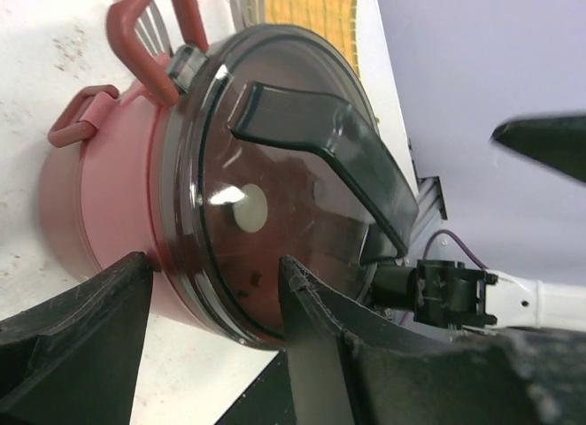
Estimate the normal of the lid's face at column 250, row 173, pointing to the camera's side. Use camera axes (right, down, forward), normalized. [0.77, 0.03, -0.63]
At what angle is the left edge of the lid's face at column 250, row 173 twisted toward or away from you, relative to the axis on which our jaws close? 41 deg toward me
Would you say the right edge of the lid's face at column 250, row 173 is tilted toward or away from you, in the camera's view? Away from me
